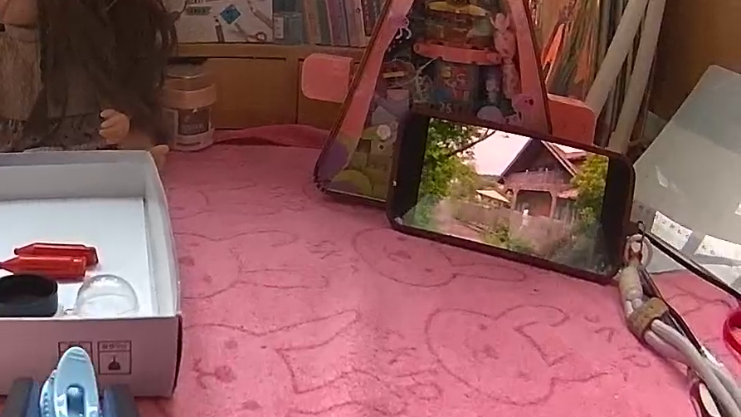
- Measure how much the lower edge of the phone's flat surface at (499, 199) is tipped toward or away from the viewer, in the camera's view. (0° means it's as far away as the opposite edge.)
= Toward by 4°.
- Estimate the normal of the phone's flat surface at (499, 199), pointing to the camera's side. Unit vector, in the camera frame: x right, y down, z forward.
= (-0.17, -0.05, -0.98)
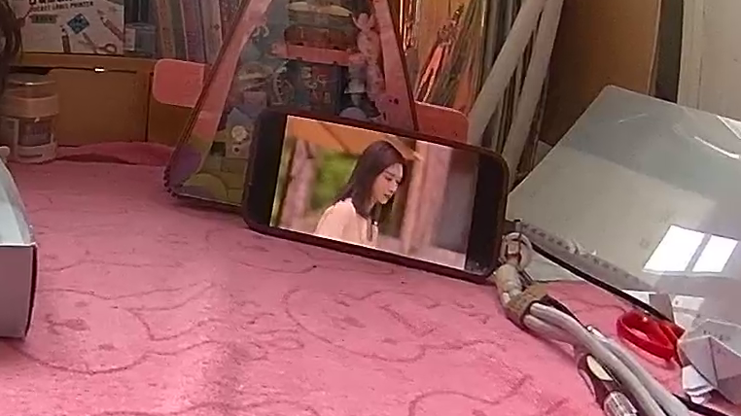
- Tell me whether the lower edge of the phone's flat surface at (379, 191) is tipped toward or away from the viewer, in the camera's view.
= Toward.
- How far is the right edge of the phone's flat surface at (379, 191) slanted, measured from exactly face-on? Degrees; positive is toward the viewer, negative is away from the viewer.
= -2
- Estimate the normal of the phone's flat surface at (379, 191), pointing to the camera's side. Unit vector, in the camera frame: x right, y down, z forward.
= (0.02, -0.16, -0.99)
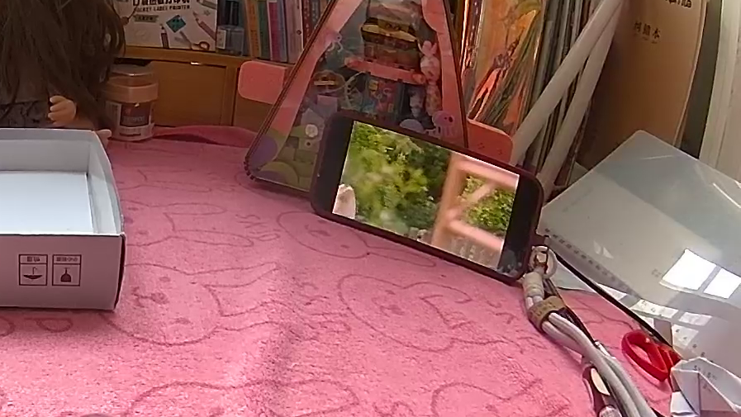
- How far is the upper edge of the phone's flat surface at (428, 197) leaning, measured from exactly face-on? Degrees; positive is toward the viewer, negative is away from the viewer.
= -8
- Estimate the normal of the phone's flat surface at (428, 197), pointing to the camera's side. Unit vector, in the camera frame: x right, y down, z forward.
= (-0.06, -0.11, -0.99)
